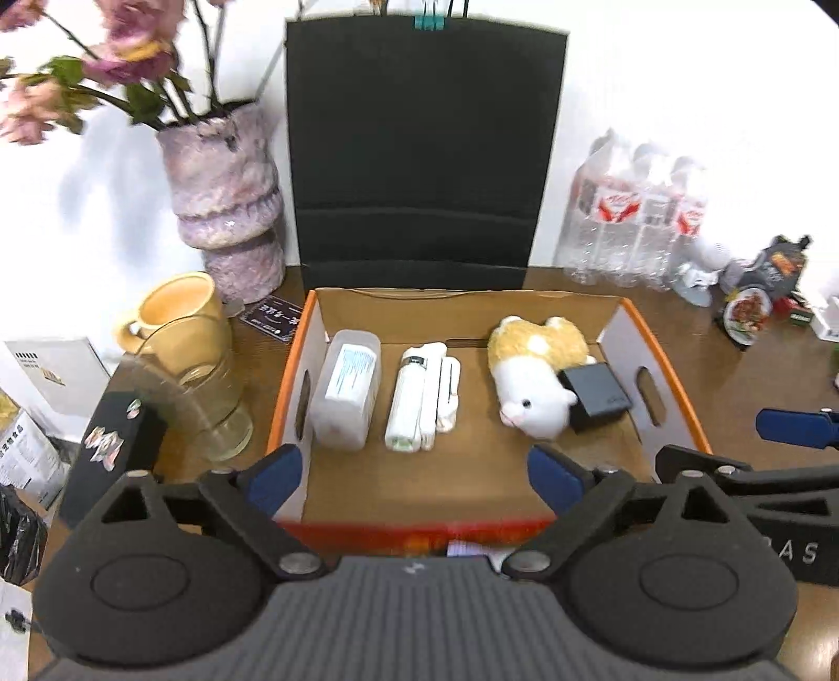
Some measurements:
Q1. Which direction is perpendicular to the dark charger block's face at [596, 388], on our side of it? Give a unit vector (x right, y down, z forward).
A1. [0.03, -0.71, -0.71]

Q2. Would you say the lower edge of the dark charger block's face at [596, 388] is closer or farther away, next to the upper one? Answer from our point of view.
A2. Closer.

